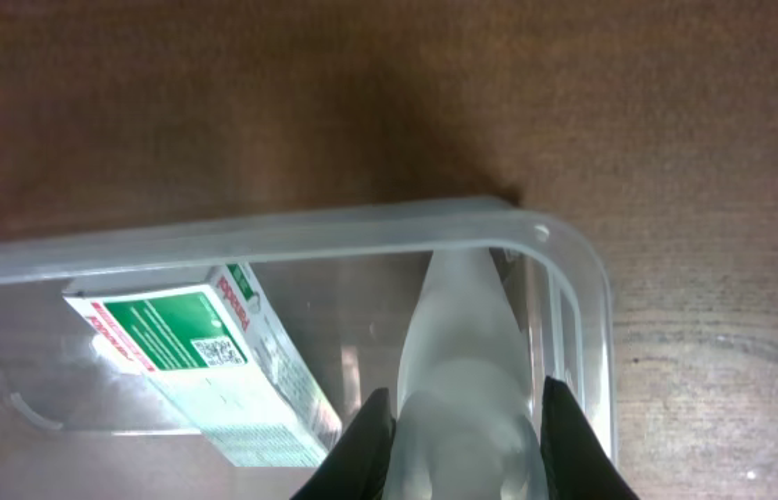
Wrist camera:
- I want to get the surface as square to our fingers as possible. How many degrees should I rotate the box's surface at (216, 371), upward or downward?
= turn it 13 degrees up
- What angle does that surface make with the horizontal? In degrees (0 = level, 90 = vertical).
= 24 degrees
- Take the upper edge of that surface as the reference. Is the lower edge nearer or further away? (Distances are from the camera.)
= further away
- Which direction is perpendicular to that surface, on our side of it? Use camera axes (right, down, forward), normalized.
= x=-0.06, y=0.62, z=-0.79
